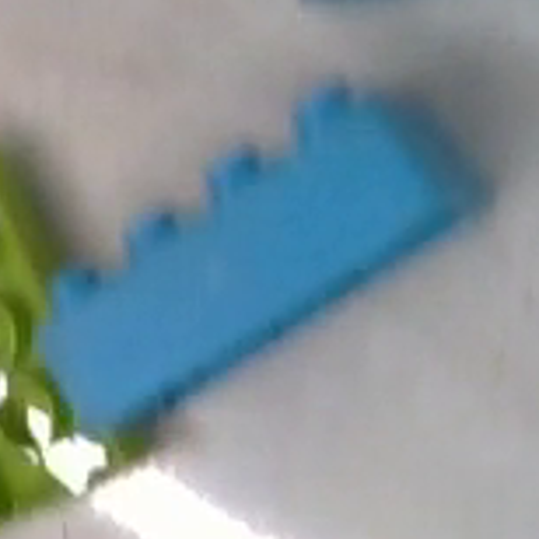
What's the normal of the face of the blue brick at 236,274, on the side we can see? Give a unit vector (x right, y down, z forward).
[-0.32, 0.06, -0.94]
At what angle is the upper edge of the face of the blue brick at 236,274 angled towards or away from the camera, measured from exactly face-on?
4 deg towards the camera.
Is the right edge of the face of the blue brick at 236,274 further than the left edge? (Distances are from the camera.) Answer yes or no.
No.
